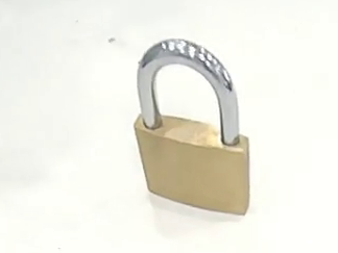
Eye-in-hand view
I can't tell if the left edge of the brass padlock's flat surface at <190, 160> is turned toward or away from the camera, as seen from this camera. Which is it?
away
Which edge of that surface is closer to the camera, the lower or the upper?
upper
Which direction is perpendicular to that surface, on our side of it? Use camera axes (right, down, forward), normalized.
x=-0.39, y=0.48, z=-0.79
